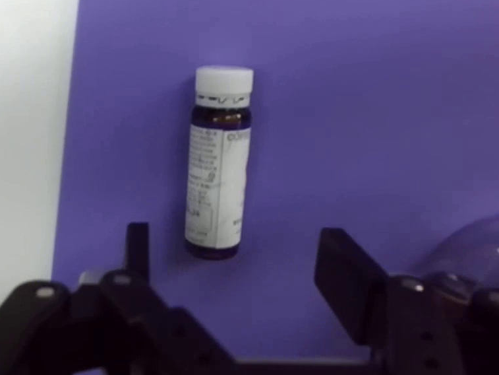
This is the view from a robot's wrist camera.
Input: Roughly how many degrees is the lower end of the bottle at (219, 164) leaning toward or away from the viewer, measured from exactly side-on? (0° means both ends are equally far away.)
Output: 19 degrees away
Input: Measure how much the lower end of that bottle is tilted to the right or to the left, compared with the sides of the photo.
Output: 6 degrees left
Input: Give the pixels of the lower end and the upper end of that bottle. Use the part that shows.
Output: (209, 259) and (229, 66)
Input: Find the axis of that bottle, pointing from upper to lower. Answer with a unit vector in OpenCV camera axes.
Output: (-0.12, 0.93, 0.34)
